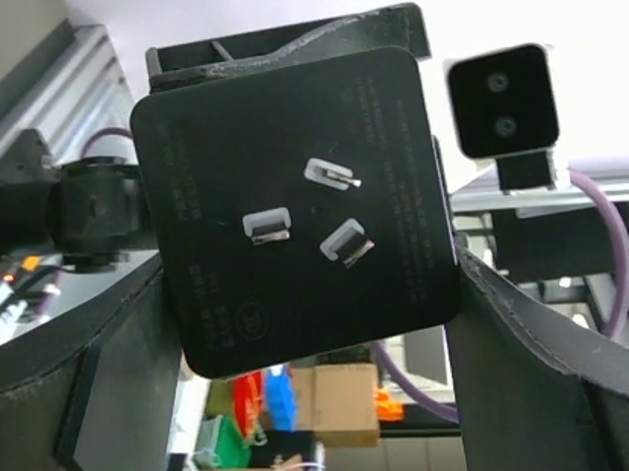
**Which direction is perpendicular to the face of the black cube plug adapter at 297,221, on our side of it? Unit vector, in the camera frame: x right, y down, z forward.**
x=0.04, y=0.15, z=-0.99

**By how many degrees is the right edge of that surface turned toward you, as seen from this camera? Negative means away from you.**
-1

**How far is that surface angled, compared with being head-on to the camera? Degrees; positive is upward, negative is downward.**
-8

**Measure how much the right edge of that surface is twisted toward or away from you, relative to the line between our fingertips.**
3° away

